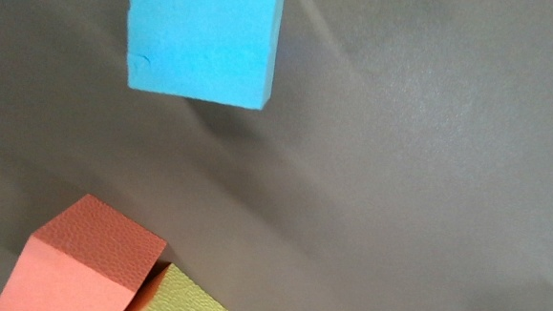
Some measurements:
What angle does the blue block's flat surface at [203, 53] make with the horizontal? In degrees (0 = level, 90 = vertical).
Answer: 1°.
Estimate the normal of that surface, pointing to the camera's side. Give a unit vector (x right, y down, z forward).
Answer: x=-0.05, y=0.27, z=-0.96
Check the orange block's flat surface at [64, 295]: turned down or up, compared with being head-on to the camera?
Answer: Down.
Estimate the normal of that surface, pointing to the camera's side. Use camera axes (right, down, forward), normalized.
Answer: x=-0.05, y=0.26, z=-0.96
